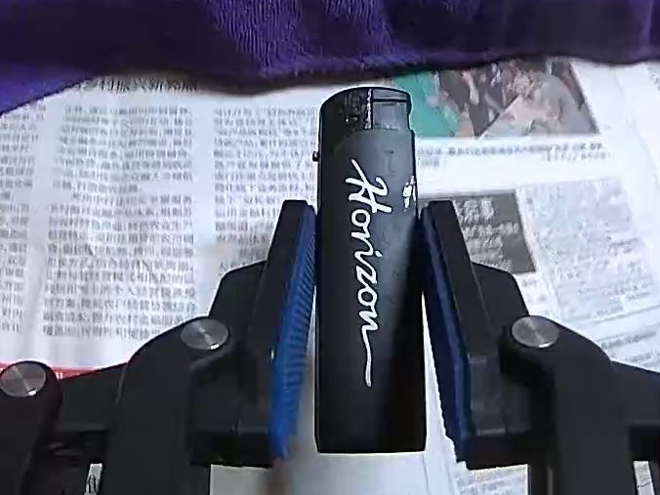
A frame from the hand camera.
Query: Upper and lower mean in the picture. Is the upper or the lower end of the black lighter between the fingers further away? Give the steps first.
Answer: Ends: lower (370, 453); upper (370, 86)
Axis, upper to lower (right, down, forward): (-0.03, 0.97, -0.23)
Result: Upper
